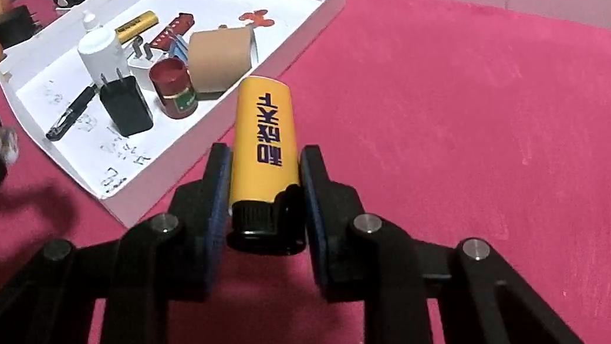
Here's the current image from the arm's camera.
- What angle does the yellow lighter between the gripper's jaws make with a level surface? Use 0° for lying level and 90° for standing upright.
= 4 degrees
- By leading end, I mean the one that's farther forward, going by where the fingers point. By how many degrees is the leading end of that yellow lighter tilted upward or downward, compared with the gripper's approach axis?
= 20 degrees up
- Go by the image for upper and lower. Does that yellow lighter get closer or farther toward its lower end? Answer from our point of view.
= closer
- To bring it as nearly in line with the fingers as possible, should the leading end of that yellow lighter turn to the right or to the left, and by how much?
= turn it 3 degrees right
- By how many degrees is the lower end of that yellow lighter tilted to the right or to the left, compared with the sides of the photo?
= 3 degrees right
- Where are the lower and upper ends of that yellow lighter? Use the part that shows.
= (272, 255) and (261, 76)
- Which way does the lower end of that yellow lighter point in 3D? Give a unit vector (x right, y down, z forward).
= (0.12, 0.79, -0.60)
